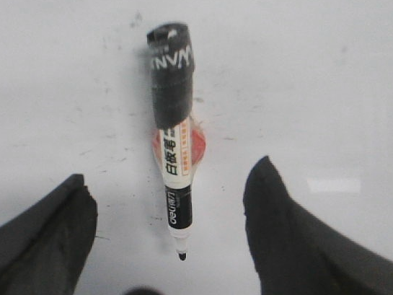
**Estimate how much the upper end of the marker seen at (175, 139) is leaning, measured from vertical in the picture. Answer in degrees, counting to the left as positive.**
3

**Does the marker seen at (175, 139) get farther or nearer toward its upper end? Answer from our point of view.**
nearer

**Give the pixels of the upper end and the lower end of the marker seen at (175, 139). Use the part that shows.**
(169, 23) and (182, 260)

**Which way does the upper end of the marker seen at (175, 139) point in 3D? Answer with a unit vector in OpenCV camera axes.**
(-0.02, -0.82, -0.57)

